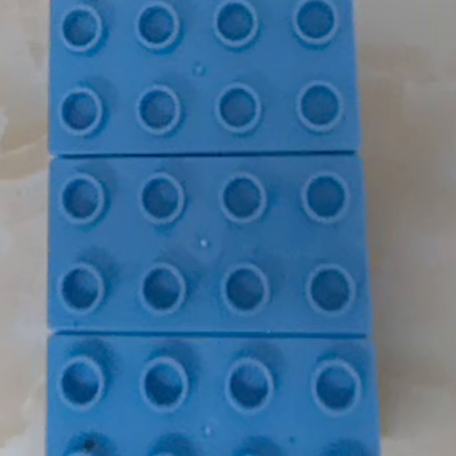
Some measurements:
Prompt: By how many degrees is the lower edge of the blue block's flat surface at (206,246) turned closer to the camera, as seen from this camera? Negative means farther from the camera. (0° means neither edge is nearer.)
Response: 2

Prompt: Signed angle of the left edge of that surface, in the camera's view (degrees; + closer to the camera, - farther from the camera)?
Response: -5

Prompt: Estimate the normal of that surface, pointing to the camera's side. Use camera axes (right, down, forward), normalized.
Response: x=-0.07, y=-0.05, z=-1.00

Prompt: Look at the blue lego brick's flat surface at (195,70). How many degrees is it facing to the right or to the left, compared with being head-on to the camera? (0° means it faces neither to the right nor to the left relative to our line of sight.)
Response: 6 degrees left.

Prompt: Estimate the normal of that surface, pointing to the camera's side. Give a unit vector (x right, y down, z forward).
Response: x=-0.07, y=-0.04, z=-1.00

